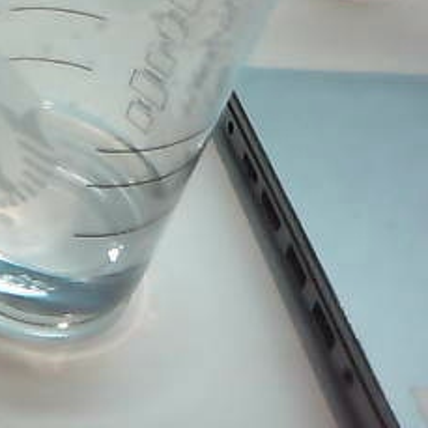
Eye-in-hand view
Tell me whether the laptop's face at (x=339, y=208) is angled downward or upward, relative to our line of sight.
upward
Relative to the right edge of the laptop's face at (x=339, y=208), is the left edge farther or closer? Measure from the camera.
closer
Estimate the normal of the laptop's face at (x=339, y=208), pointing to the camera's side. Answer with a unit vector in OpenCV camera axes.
(0.28, -0.68, -0.68)
